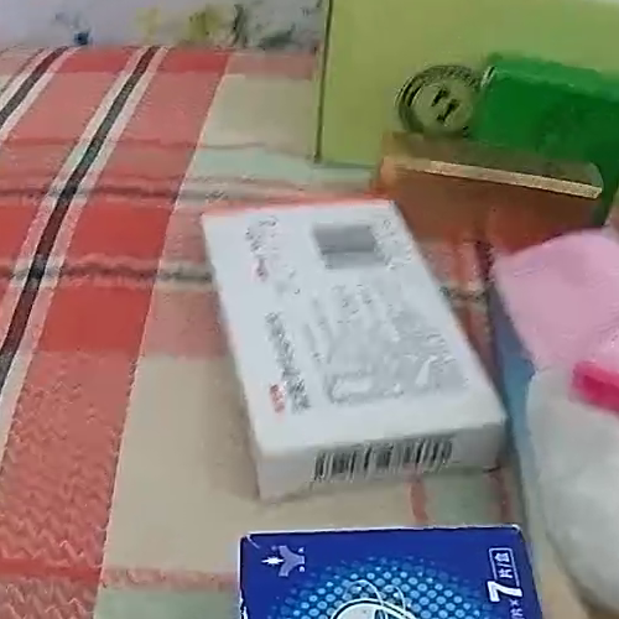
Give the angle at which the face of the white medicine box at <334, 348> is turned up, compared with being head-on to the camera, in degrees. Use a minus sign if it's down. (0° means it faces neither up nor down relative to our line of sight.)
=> 50
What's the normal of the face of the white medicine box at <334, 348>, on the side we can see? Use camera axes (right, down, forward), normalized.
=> x=0.06, y=-0.79, z=-0.61
